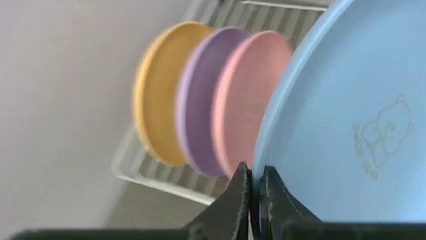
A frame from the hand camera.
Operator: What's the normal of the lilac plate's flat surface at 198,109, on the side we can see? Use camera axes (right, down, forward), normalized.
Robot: (0.87, 0.08, -0.49)
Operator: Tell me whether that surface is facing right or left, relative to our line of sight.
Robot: right
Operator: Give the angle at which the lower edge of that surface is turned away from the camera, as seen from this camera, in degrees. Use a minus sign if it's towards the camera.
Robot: 7
